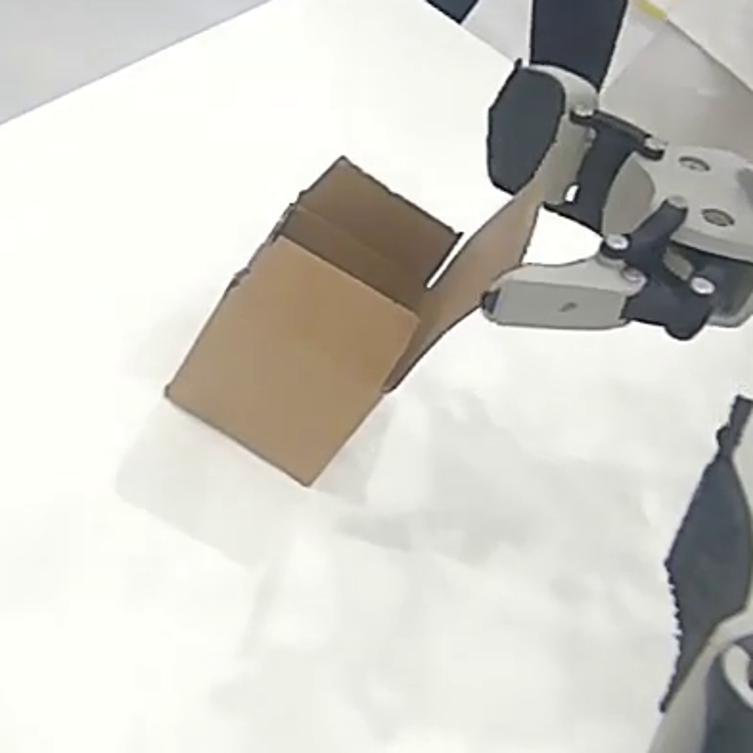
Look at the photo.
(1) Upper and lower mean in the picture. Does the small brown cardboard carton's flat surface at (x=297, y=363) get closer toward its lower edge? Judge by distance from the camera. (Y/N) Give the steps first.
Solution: Normal (right, down, forward): x=-0.24, y=0.57, z=-0.78
Result: N
